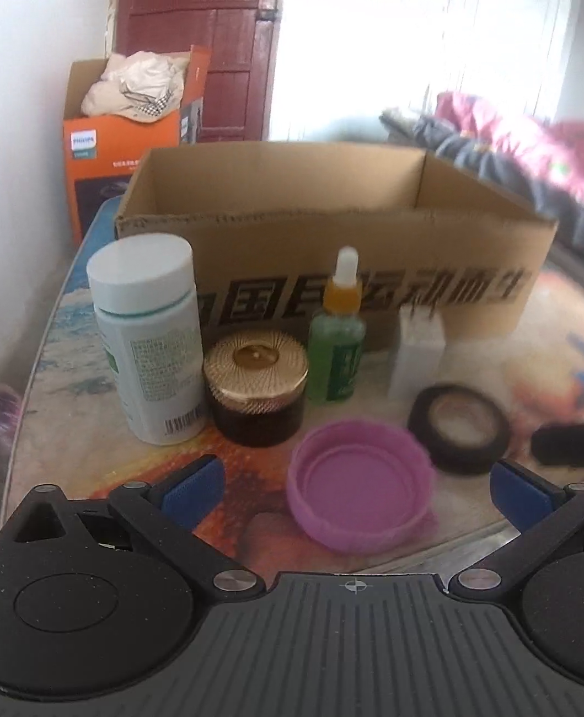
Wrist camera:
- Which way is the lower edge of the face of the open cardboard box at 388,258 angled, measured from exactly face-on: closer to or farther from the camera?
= farther
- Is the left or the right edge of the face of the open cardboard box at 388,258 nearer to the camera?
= left
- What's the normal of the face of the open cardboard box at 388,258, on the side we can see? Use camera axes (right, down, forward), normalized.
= (0.24, 0.66, -0.71)
